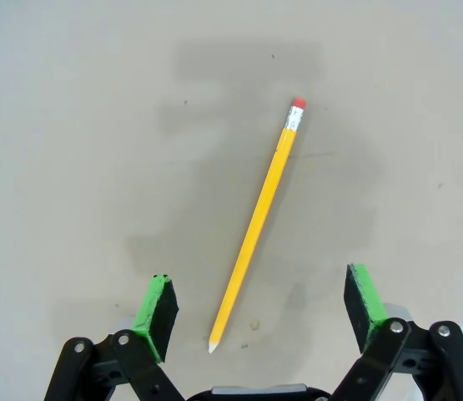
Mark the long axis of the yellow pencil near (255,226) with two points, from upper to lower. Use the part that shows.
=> (300,98) and (210,353)
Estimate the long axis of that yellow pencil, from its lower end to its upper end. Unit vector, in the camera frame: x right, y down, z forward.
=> x=0.29, y=-0.91, z=-0.30
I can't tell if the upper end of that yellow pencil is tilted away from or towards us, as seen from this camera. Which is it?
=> towards
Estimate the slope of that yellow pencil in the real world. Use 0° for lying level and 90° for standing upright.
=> 0°
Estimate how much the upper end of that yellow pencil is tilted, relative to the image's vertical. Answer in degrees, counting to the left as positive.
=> -20
